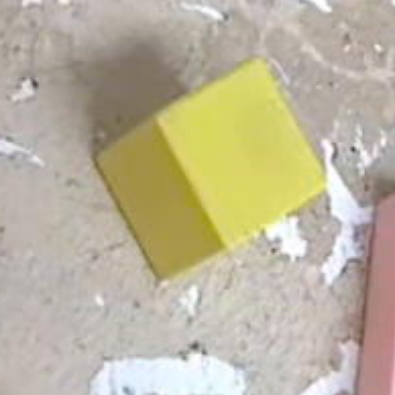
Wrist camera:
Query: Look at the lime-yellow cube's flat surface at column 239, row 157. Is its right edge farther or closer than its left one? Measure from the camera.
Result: farther
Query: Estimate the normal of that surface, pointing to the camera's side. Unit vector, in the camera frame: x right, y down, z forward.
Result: (0.46, -0.21, -0.86)
